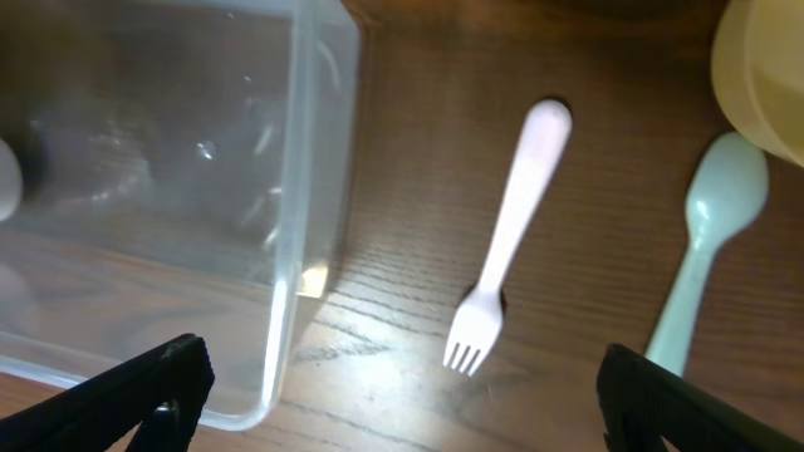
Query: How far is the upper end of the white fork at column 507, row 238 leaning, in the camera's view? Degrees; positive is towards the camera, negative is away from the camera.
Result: 12
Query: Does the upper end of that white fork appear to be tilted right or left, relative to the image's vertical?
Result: Right
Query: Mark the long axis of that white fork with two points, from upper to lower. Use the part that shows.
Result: column 555, row 100 and column 459, row 371
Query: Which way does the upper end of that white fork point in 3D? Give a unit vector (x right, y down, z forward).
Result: [0.27, -0.93, -0.24]
